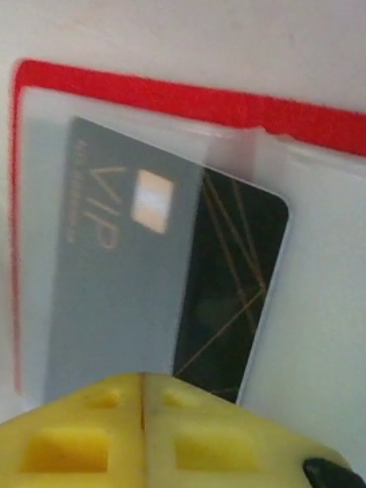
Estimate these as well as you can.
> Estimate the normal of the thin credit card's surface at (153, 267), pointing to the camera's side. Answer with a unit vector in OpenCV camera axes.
[-0.64, 0.22, -0.74]
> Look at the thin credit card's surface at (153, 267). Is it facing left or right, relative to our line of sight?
Left
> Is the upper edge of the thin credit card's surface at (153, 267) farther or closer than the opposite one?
Closer
